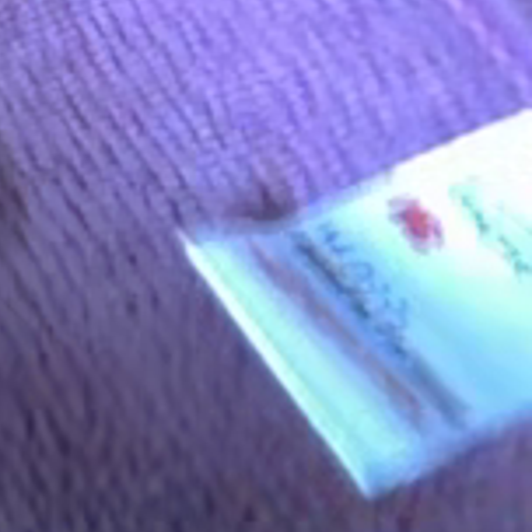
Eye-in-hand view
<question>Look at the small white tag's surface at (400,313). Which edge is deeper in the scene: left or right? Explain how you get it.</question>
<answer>Normal (right, down, forward): (0.23, -0.20, -0.95)
Result: the right edge</answer>
